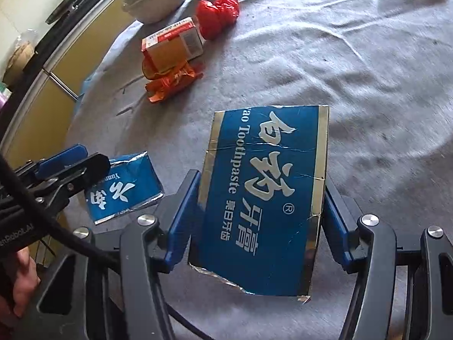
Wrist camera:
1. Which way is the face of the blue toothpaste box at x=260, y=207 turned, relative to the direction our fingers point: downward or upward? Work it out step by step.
Normal (right, down, forward): [-0.30, -0.18, -0.94]
Fingers: [0.11, -0.48, 0.87]
Result: Up
